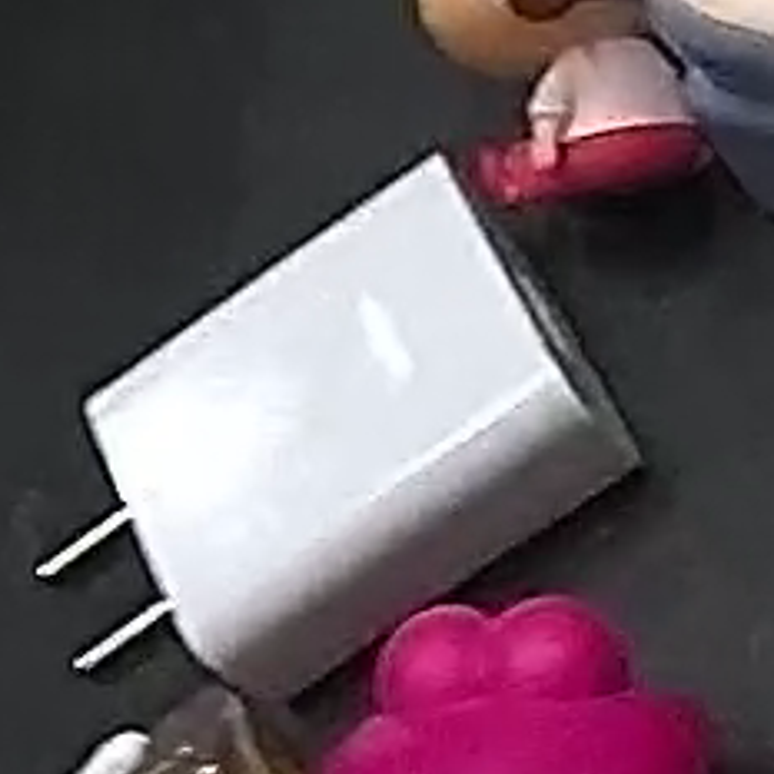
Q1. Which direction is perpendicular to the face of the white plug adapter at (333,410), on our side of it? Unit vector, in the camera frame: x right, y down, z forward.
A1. [-0.43, -0.35, -0.83]

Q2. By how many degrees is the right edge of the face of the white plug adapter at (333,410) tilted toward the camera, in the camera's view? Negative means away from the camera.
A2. 29

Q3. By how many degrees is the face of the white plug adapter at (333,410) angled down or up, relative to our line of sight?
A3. Up by 23°.

